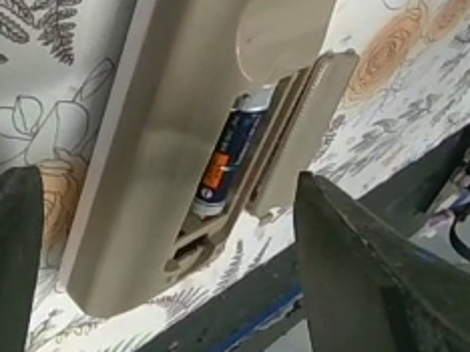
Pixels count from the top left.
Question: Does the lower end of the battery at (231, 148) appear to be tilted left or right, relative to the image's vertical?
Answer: left

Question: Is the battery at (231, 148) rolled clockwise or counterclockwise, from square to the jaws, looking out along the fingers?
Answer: clockwise

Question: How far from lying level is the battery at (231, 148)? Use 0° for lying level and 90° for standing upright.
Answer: 2°

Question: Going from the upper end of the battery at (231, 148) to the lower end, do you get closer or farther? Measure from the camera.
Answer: farther

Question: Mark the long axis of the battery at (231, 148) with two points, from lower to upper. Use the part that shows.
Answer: (200, 217) and (262, 80)

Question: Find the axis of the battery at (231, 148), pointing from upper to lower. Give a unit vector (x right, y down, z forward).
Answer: x=-0.34, y=0.73, z=0.59

